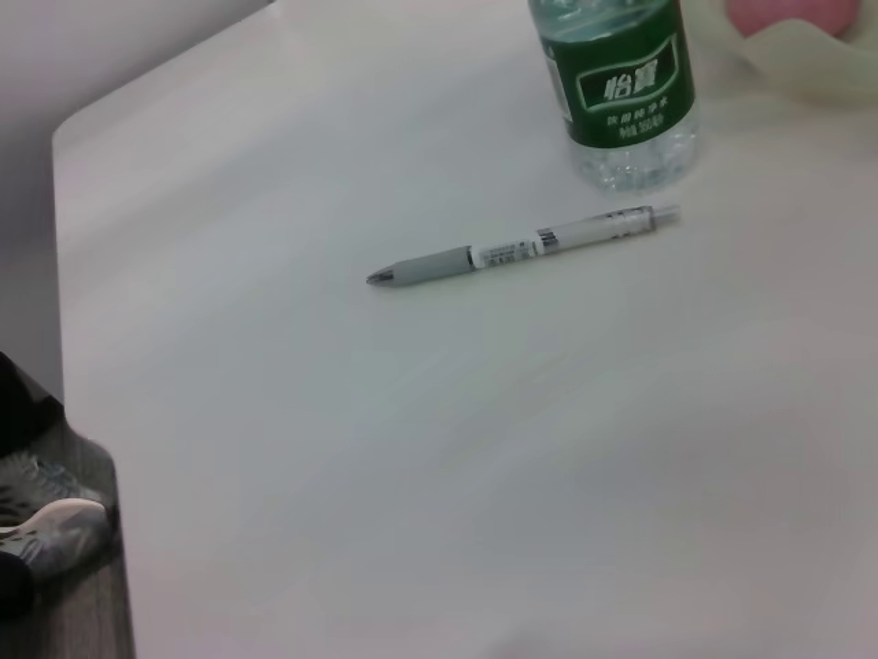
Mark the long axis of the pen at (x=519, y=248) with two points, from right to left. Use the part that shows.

(x=680, y=211) and (x=367, y=283)

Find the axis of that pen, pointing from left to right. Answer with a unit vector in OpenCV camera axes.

x=0.93, y=-0.19, z=-0.31

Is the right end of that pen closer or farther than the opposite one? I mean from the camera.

Closer.

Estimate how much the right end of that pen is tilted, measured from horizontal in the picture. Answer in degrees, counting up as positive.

13

